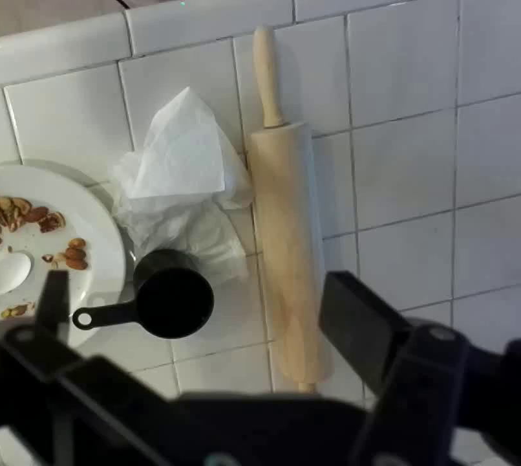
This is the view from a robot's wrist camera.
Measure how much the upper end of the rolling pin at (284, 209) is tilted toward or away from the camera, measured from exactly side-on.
18° toward the camera.

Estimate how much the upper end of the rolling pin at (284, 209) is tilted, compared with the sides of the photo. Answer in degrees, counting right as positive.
-6

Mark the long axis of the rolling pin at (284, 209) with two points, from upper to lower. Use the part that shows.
(263, 26) and (305, 391)

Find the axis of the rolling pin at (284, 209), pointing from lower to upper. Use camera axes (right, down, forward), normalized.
[-0.12, -0.94, -0.31]

